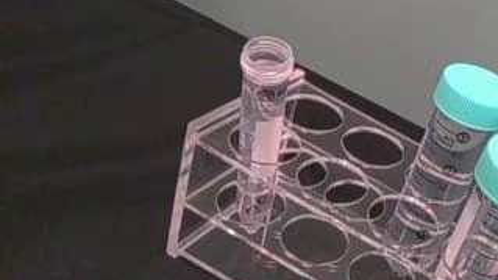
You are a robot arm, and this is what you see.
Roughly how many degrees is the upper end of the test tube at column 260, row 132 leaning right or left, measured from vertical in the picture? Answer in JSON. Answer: {"direction": "right", "degrees": 6}
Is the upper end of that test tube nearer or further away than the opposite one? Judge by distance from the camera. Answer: Nearer.
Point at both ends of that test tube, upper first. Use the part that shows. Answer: column 271, row 36 and column 250, row 232
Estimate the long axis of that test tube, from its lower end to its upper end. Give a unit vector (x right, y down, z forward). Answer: x=0.05, y=-0.66, z=-0.75
